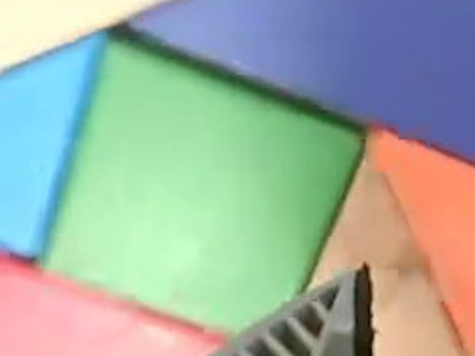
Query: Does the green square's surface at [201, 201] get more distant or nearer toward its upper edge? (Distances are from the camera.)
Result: Nearer.
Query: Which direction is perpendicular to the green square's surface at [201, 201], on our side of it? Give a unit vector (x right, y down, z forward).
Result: [-0.18, 0.36, -0.92]
